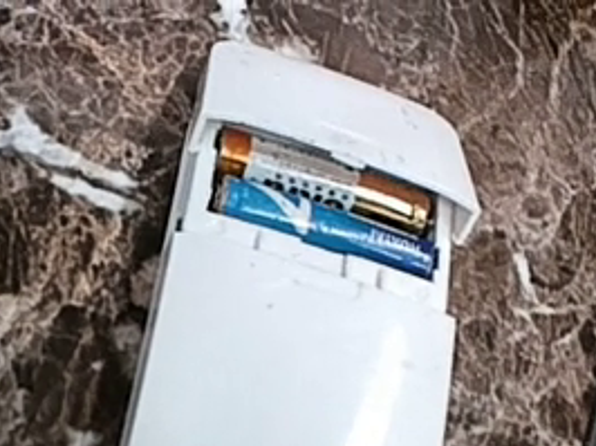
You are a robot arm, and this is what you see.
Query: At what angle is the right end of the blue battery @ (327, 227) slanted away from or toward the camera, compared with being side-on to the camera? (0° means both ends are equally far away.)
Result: away by 16°
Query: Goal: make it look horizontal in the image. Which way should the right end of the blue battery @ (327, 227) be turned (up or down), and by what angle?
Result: turn it up by 18°
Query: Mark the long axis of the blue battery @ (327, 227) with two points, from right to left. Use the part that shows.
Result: (435, 265) and (218, 195)
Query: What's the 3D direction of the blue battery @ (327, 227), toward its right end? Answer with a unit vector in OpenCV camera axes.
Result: x=0.93, y=0.27, z=0.24
